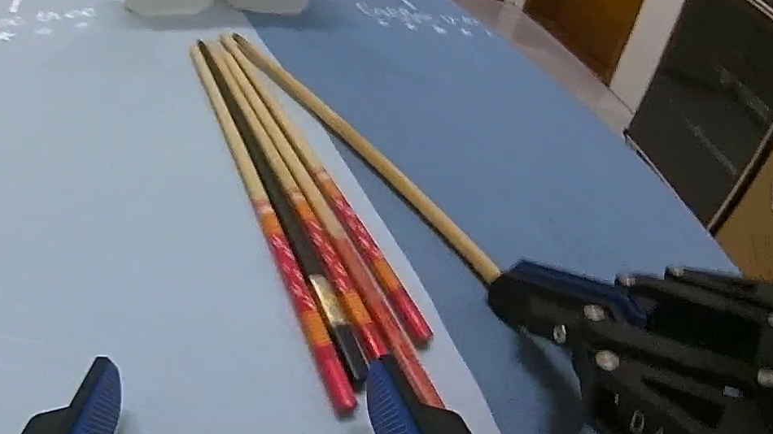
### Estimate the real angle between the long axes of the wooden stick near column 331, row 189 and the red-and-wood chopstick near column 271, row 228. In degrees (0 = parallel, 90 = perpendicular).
3 degrees

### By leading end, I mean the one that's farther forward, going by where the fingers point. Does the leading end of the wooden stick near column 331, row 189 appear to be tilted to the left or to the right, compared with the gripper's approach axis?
To the left

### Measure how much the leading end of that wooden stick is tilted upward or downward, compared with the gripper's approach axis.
Upward by 31 degrees

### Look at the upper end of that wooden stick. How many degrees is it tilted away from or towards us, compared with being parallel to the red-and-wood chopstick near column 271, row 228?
Towards us by 2 degrees

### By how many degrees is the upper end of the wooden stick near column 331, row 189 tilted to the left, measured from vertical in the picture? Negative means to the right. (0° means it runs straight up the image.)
33

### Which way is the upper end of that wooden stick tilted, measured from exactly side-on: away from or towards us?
Away from us

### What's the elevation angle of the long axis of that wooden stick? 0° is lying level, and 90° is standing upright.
1 degree

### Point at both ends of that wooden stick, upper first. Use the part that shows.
column 227, row 41 and column 426, row 342

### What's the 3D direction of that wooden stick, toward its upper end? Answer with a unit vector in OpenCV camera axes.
x=-0.48, y=-0.67, z=0.56

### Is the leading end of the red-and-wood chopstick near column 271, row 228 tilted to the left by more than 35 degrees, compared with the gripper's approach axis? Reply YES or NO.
NO

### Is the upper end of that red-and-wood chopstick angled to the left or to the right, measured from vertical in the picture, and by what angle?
To the left by 23 degrees

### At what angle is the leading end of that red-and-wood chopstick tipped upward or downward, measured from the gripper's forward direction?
Upward by 31 degrees

